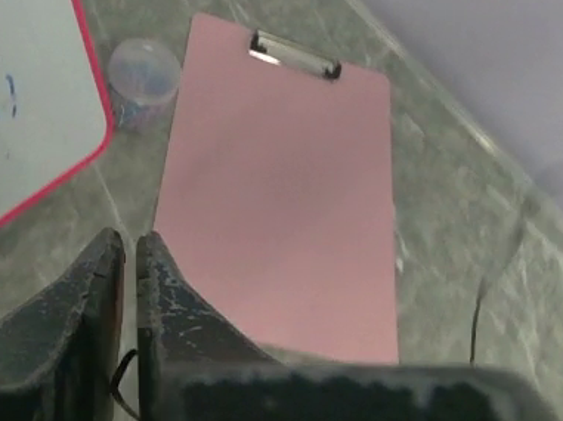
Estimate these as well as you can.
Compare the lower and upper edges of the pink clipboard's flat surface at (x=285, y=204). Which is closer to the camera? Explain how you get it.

Normal (right, down, forward): (0.44, -0.40, -0.80)
Result: lower

